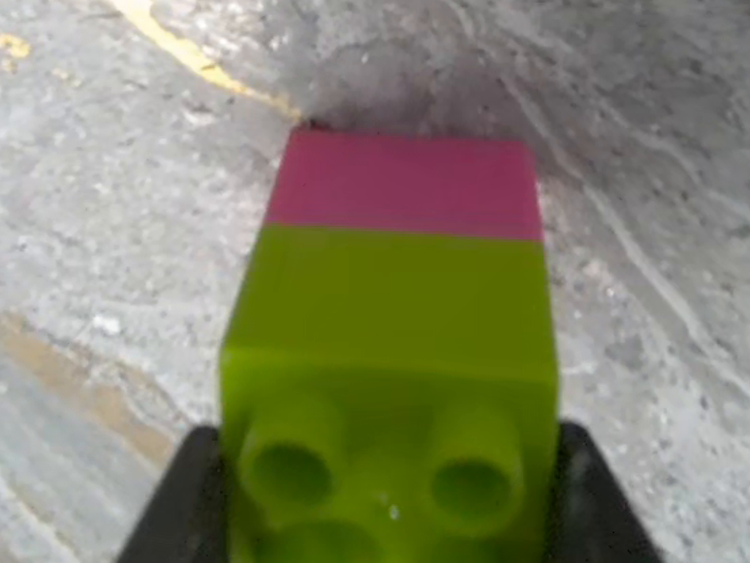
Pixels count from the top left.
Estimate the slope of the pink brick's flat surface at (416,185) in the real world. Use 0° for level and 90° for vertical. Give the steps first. Normal (right, down, forward): (0.03, -0.77, -0.64)
Up: (-0.08, 0.61, -0.79)
Result: 88°
